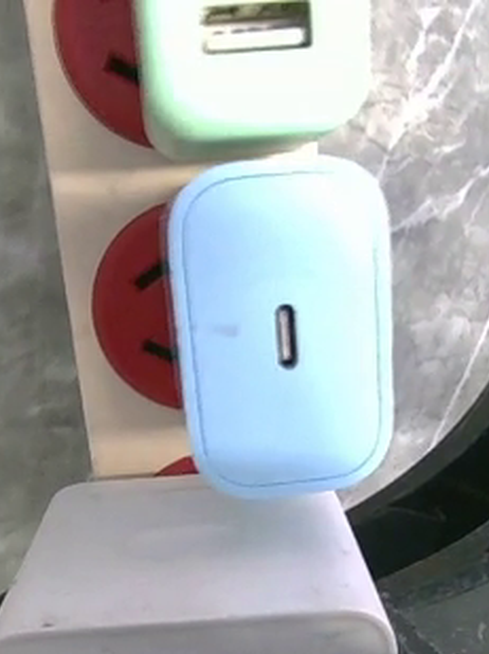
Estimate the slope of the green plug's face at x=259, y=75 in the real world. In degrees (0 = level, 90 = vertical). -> 37°
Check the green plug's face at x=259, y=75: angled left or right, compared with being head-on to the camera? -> right
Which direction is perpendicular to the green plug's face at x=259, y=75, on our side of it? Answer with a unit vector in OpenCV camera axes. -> (0.18, 0.10, -0.98)
